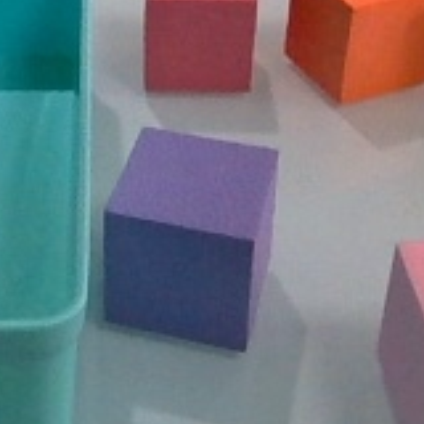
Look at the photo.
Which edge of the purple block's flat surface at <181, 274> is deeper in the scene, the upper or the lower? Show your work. Normal (right, down, forward): (-0.20, 0.64, -0.74)
Result: Lower.
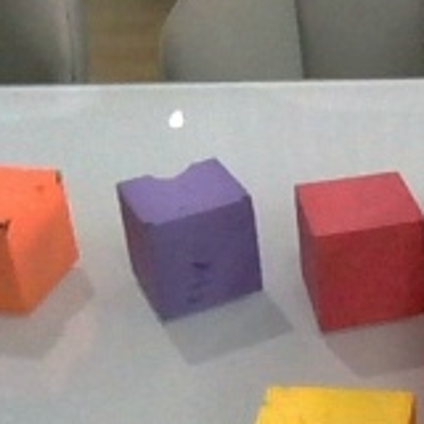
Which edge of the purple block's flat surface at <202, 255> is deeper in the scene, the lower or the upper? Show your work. Normal (right, down, forward): (0.34, 0.44, -0.83)
Result: Lower.
